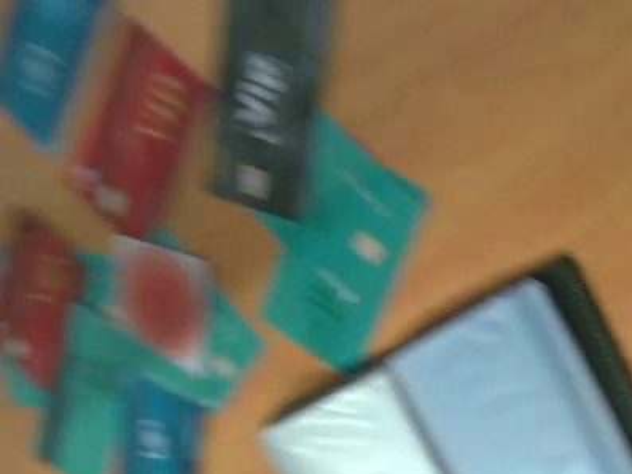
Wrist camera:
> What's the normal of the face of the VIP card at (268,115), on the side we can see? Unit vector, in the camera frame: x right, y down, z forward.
(-0.60, 0.05, -0.80)
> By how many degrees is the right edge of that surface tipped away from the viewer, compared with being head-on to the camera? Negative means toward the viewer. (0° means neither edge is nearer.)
-41
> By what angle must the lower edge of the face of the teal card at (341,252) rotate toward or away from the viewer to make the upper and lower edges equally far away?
Turn it 6 degrees toward the viewer.
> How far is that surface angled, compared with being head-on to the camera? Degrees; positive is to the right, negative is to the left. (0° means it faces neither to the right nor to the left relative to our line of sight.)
-36
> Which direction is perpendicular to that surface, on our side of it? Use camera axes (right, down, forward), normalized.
(-0.62, 0.07, -0.79)
